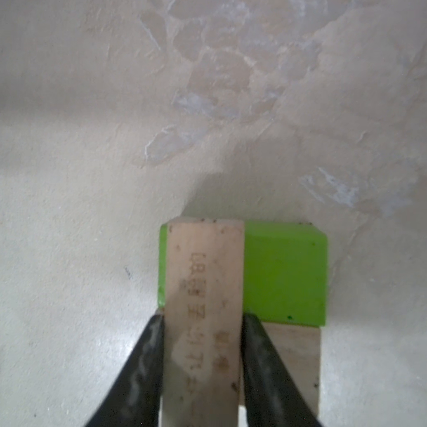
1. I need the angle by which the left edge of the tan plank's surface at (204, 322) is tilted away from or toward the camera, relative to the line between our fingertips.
9 degrees away
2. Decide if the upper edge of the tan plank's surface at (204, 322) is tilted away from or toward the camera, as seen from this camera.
toward
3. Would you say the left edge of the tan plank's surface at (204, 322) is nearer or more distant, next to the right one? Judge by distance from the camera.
more distant
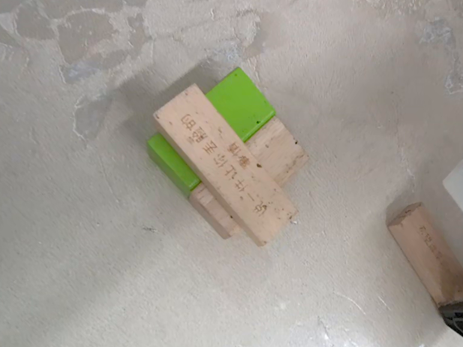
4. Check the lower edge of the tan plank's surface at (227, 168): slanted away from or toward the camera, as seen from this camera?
toward
